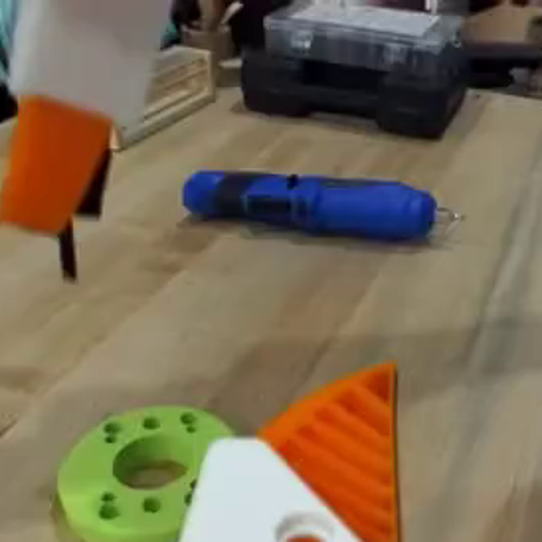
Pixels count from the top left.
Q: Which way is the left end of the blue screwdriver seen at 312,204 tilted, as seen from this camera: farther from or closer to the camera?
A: Farther
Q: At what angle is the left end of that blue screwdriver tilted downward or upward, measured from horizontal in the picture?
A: Up by 7°
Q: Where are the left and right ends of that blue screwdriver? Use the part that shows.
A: 182,188 and 437,219
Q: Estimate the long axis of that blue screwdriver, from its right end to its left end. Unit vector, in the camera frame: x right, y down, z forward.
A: x=-0.95, y=-0.12, z=0.30
